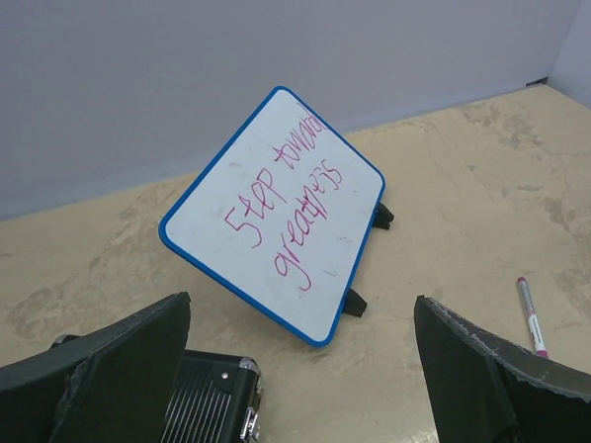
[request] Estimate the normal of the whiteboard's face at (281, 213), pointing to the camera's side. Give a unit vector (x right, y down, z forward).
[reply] (0.53, -0.41, -0.74)
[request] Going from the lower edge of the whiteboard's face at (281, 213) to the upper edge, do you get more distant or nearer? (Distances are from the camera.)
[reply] More distant
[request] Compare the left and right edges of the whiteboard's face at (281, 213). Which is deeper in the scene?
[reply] Right
